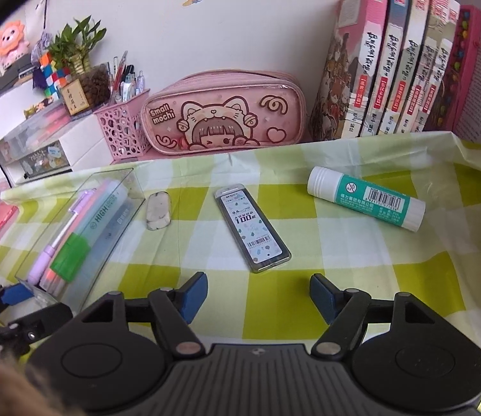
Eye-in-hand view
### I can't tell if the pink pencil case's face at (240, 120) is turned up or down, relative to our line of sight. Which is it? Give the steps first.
Normal (right, down, forward): x=-0.07, y=0.59, z=-0.81
Result: Down

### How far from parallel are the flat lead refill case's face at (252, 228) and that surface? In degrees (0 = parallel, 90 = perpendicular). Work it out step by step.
Normal (right, down, forward): x=-0.15, y=-0.74, z=-0.65
Other normal: x=-0.07, y=0.59, z=-0.81
Result: 84°

